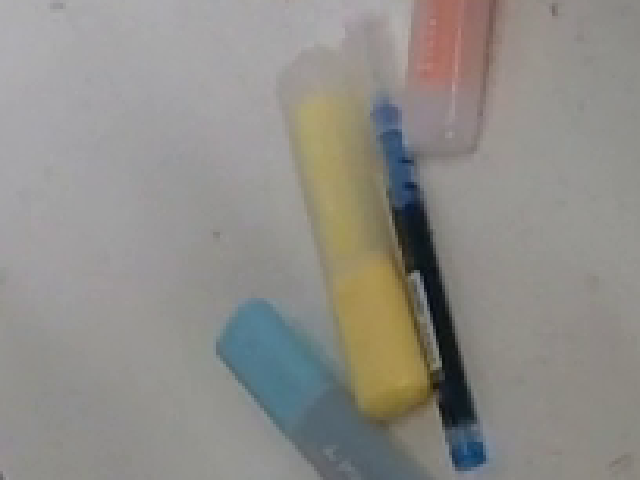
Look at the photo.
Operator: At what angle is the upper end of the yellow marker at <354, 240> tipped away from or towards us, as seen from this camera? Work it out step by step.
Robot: Ends: upper <310, 49>; lower <396, 418>
Axis, lower to upper (right, down, forward): (-0.19, -0.84, 0.50)
Result: 30 degrees away from us
